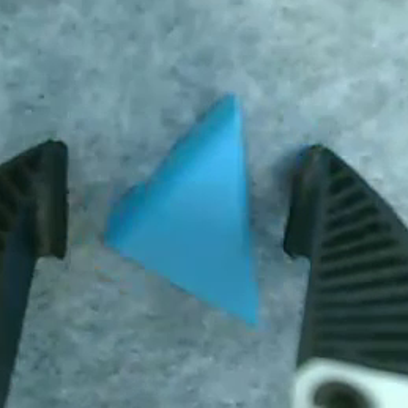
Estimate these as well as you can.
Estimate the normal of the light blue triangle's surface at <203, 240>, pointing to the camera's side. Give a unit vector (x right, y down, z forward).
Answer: (0.07, 0.66, -0.74)
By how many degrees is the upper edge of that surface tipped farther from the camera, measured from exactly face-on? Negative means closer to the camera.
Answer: -44
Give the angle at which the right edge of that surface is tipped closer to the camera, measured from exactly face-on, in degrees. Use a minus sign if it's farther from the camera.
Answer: -5
